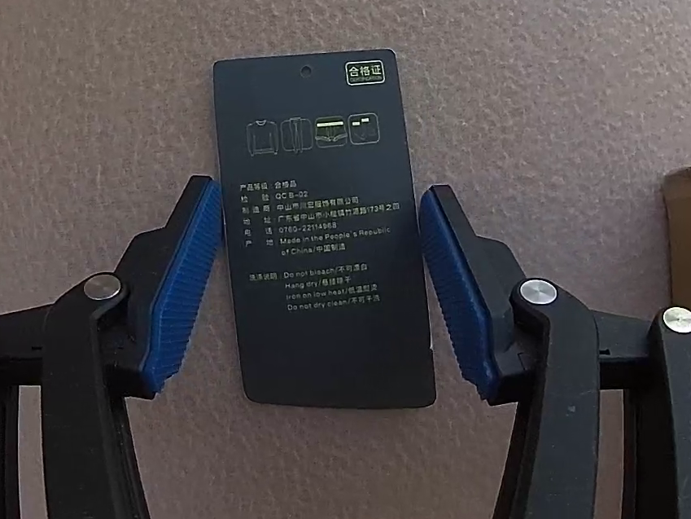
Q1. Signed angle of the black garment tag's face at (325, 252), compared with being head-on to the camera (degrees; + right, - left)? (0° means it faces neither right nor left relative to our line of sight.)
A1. 3

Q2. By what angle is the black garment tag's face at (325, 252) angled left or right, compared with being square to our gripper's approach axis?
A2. 2 degrees right.

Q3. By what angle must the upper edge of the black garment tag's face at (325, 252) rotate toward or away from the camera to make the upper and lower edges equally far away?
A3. Turn it 6 degrees away from the camera.

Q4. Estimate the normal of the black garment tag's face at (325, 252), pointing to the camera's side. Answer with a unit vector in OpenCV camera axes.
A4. (0.09, 0.11, -0.99)

